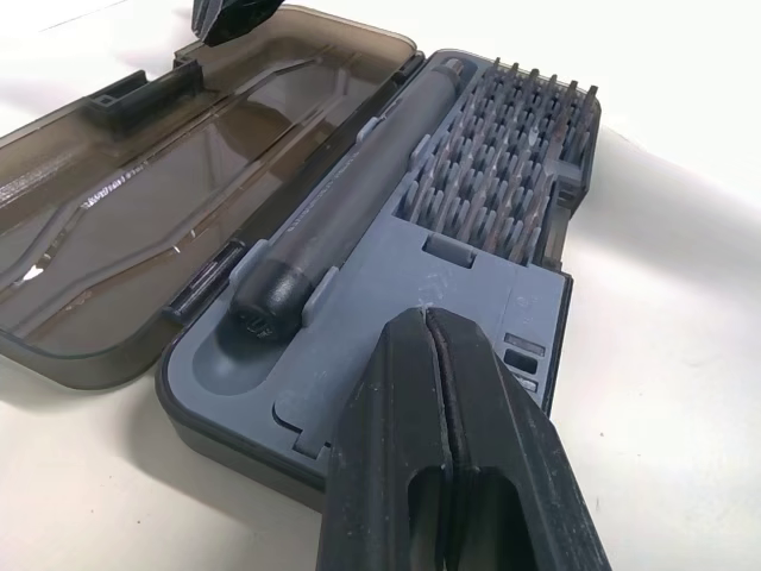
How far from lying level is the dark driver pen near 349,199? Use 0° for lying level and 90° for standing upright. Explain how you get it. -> Ends: upper 456,58; lower 249,331
Axis, lower to upper (right, down, forward): (0.36, -0.65, 0.67)
Up: (0.12, -0.65, -0.75)
Result: 2 deg
